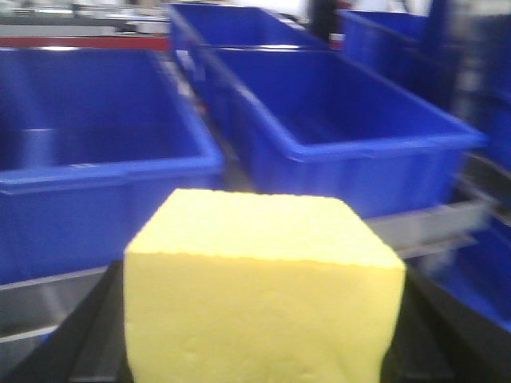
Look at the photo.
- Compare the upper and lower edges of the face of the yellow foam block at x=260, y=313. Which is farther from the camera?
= The lower edge
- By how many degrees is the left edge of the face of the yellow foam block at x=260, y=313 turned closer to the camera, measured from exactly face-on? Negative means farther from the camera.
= 2
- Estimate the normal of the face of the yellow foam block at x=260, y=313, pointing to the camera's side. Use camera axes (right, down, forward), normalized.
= x=0.01, y=0.38, z=-0.92
